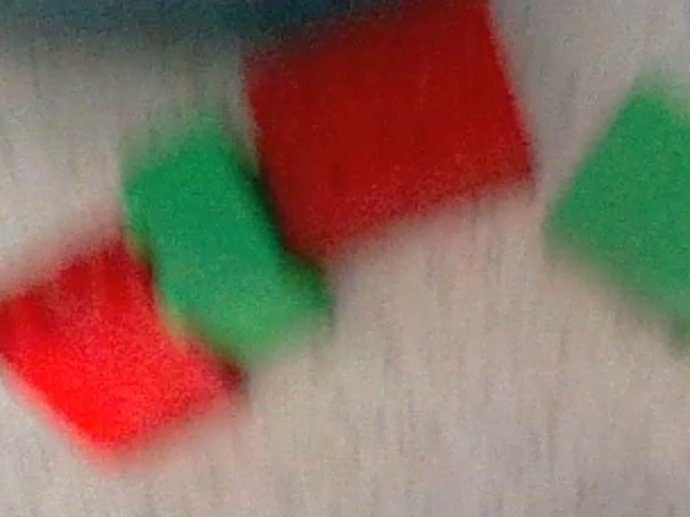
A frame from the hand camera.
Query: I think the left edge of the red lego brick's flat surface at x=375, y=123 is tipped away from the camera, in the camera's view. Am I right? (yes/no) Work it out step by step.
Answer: Normal (right, down, forward): (-0.29, -0.21, -0.93)
Result: Yes.
